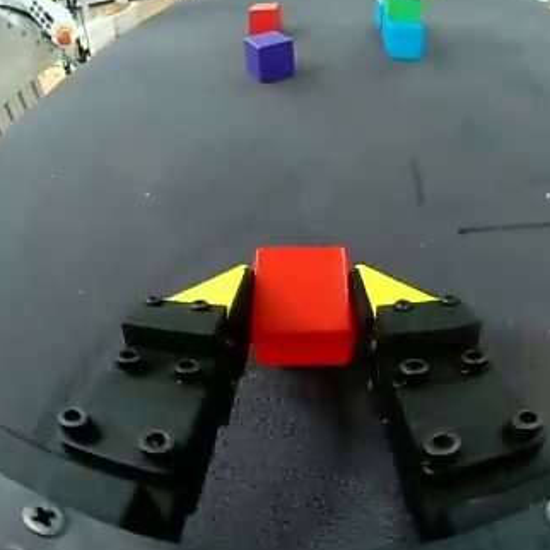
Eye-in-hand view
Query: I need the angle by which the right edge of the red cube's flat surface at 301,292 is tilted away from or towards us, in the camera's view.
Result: 4° towards us.
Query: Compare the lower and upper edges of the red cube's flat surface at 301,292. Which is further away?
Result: The upper edge.
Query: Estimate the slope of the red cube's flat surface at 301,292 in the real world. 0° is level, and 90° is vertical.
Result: 5°.
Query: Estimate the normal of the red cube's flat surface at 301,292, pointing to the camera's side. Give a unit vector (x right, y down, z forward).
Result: x=-0.11, y=-0.61, z=-0.78
